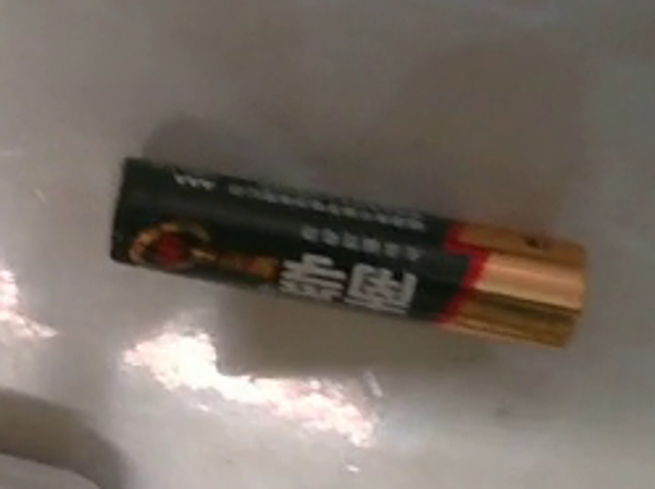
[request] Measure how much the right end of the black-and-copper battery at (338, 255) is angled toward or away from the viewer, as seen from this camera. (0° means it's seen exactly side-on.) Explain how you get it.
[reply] Ends: right (583, 303); left (115, 211)
Axis, left to right (right, down, forward): x=0.97, y=0.19, z=0.11
Result: Away by 8°.
